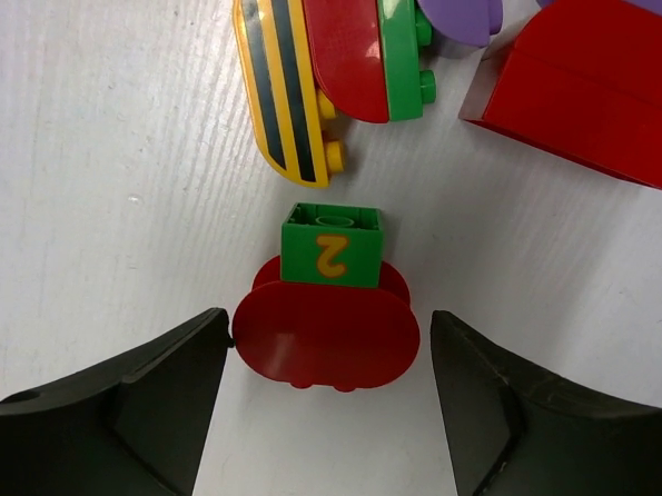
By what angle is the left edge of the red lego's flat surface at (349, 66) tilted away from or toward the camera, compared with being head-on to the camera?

away from the camera by 1°

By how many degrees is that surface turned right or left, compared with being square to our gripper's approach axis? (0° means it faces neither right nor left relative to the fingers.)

left by 1°

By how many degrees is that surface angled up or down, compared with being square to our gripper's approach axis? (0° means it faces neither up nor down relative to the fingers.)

up by 30°

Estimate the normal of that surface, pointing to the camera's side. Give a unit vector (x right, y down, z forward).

(-0.05, 0.31, -0.95)

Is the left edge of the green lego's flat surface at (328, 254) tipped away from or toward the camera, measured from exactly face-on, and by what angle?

away from the camera by 3°

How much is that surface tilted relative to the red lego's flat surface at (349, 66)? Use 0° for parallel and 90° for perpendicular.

1°

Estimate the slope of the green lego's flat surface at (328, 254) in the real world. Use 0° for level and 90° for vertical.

0°

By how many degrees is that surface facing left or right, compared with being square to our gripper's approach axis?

left by 1°

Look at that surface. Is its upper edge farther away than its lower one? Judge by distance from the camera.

no

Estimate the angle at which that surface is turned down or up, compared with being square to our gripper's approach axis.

up by 30°

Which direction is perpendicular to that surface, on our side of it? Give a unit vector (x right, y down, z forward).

(-0.05, 0.30, -0.95)

